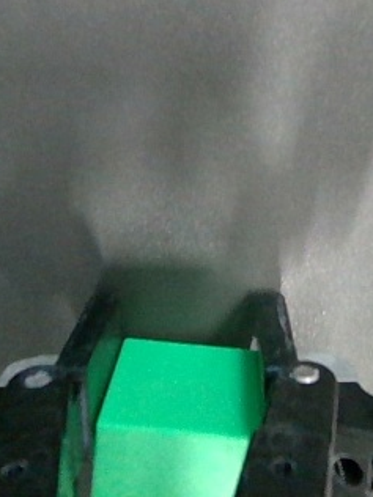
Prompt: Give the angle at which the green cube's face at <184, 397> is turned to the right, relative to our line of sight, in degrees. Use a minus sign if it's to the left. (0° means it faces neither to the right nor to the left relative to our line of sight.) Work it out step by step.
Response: Normal (right, down, forward): (0.00, -0.90, -0.43)
Result: -1

